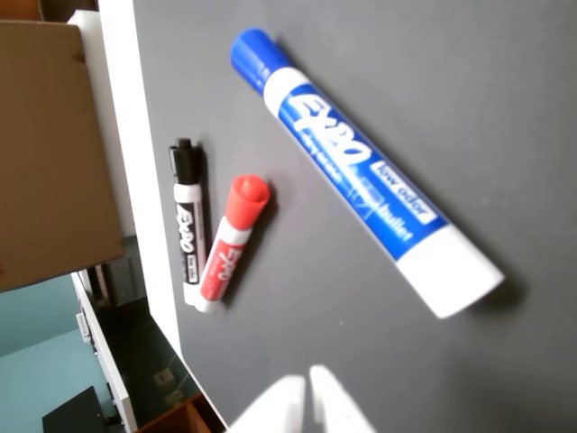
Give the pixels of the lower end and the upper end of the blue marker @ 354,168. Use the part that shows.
473,303 and 238,34
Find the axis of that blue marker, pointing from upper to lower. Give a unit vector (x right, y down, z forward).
[0.50, 0.75, -0.44]
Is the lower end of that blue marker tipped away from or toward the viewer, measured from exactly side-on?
toward
